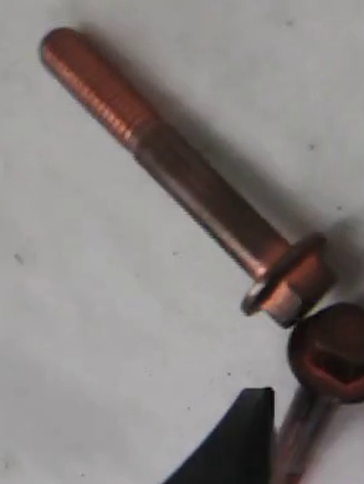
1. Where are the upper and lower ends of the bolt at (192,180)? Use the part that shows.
(50,32) and (313,306)
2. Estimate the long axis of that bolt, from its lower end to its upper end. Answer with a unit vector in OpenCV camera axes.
x=-0.64, y=-0.70, z=0.32
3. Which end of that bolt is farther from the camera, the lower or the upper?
upper
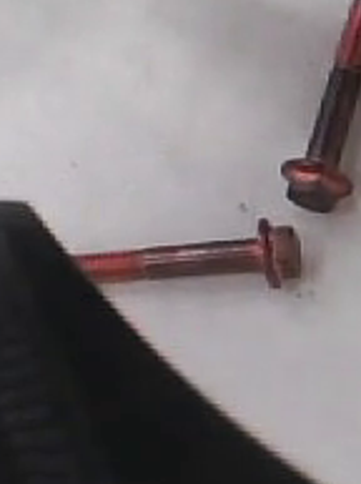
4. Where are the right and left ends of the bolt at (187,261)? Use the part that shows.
(301,252) and (77,270)
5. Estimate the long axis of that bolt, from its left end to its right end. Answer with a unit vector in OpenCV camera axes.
x=0.98, y=-0.12, z=-0.19
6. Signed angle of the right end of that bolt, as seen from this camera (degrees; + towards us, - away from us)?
11
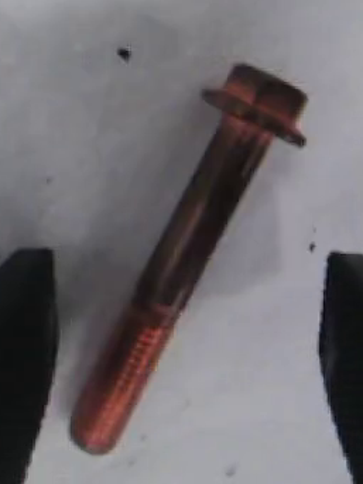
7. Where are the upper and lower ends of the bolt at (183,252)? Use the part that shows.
(274,76) and (82,450)
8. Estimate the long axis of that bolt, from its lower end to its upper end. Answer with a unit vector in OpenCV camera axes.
x=0.46, y=-0.88, z=-0.13
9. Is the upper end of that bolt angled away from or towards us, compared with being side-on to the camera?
towards
